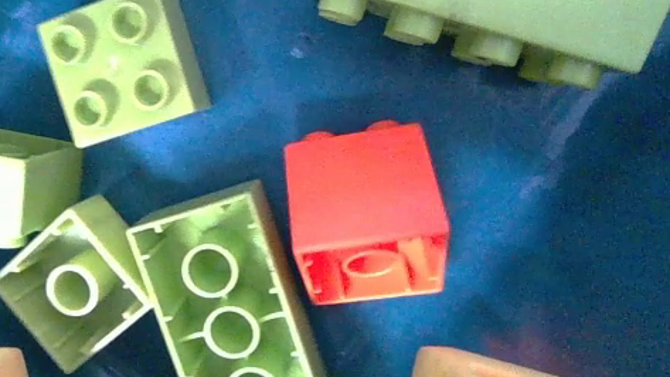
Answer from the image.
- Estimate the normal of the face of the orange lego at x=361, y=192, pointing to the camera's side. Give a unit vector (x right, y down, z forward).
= x=-0.03, y=-0.46, z=-0.89
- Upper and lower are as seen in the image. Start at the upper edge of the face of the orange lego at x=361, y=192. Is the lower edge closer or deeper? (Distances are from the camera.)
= Closer.
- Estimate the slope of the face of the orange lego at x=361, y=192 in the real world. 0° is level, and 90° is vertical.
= 34°.
